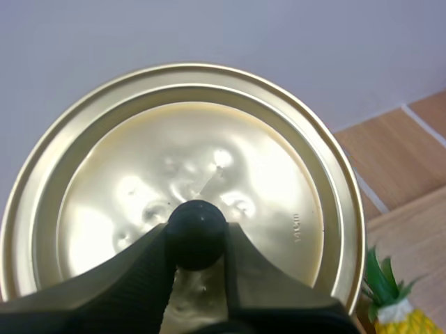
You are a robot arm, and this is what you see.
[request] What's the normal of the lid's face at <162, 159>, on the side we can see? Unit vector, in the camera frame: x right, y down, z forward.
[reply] (0.01, -0.21, -0.98)
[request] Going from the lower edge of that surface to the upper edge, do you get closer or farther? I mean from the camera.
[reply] farther
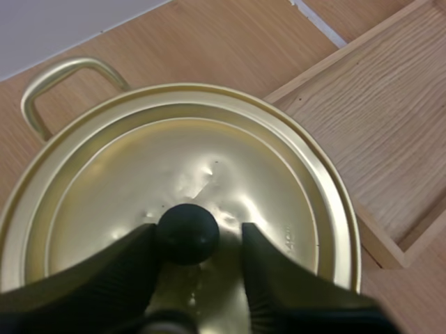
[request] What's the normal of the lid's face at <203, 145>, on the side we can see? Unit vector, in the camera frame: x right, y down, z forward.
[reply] (0.08, -0.32, -0.94)
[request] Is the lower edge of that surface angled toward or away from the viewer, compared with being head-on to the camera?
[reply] toward
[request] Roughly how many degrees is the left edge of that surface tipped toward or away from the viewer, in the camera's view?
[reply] toward by 1°
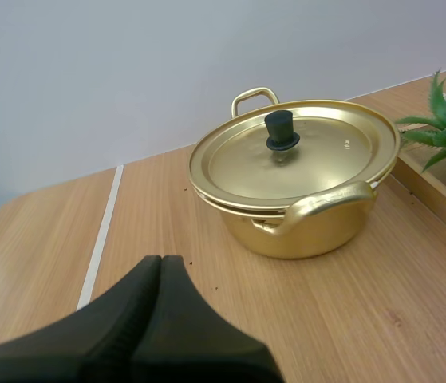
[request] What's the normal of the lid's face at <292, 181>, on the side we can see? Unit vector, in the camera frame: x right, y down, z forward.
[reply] (-0.24, -0.79, -0.56)
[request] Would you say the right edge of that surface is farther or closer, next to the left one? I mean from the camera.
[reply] closer
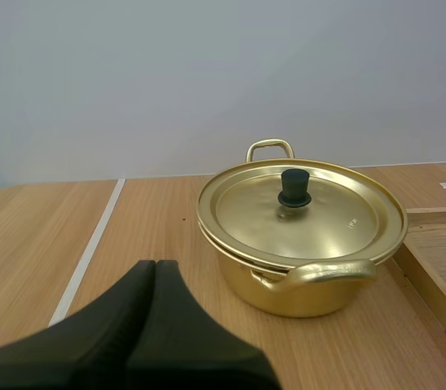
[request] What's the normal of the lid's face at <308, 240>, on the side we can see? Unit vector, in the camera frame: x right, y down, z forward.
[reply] (-0.04, -0.87, -0.50)
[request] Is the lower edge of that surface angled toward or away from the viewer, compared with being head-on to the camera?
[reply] toward
